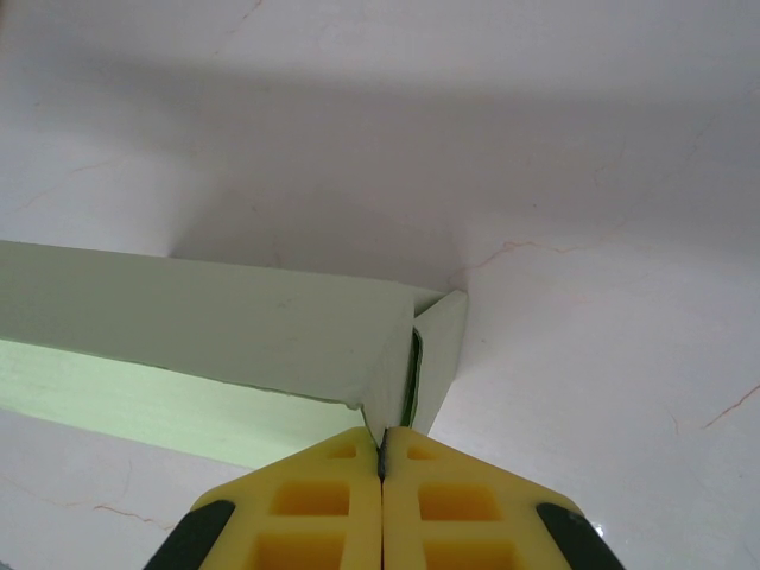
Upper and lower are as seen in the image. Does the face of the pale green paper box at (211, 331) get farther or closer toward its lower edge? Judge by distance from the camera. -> Closer
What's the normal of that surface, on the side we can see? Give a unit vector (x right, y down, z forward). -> [-0.06, -0.86, -0.51]
